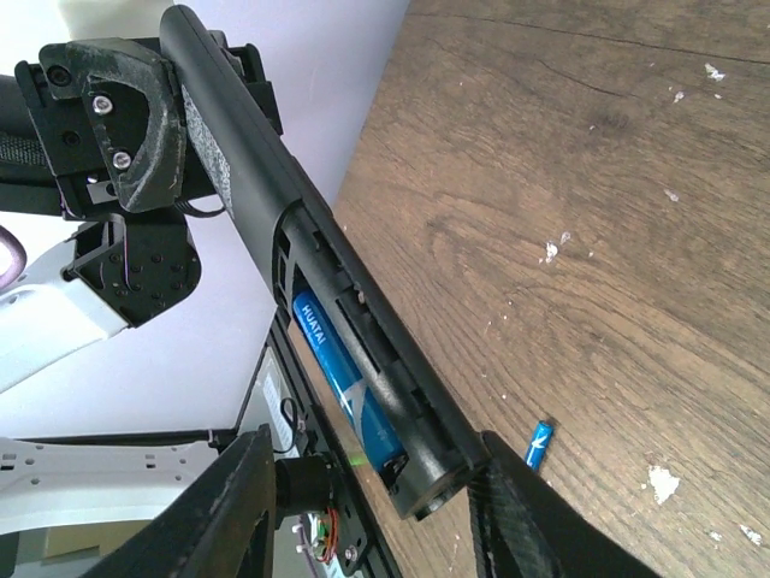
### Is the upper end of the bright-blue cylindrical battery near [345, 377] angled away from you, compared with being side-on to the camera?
Yes.

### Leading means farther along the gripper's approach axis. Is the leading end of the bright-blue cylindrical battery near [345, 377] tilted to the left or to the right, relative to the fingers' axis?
Left.

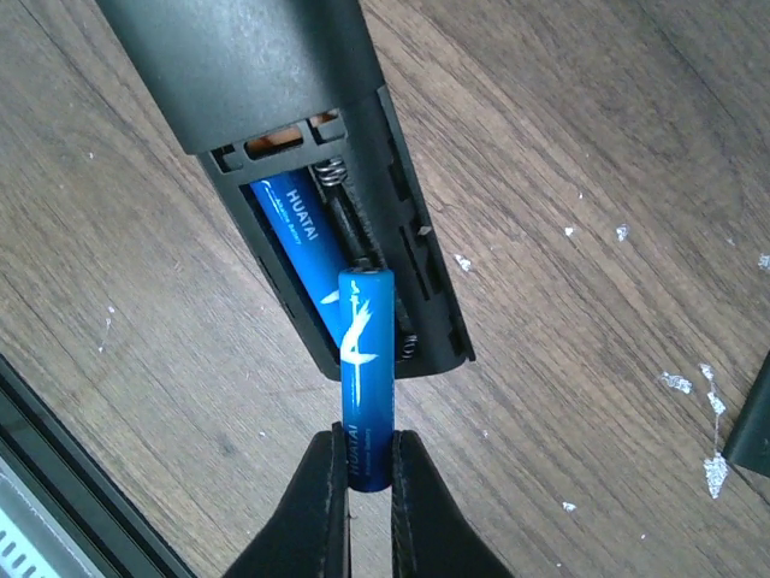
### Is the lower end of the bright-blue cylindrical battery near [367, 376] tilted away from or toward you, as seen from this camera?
Away.

